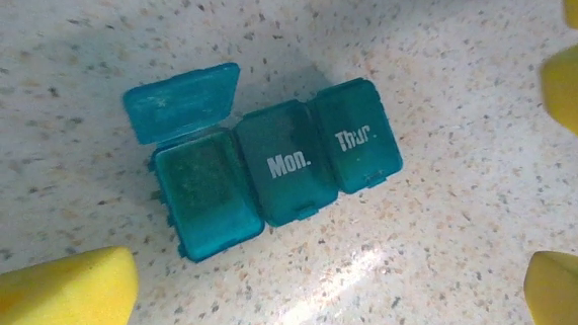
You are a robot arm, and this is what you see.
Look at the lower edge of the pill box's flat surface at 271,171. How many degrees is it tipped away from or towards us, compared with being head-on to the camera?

1 degree towards us

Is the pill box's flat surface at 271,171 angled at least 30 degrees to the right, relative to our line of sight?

nope

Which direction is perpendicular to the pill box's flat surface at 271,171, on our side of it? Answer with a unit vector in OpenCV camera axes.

[0.27, -0.04, -0.96]

